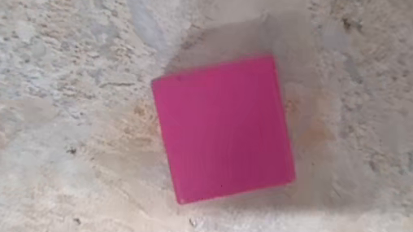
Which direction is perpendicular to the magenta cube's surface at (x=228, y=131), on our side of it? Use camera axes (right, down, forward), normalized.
[-0.13, 0.16, -0.98]

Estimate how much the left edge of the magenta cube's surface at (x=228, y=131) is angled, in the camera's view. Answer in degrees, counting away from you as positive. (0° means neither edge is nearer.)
6

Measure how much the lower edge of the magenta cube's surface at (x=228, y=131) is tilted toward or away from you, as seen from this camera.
away from me by 11°

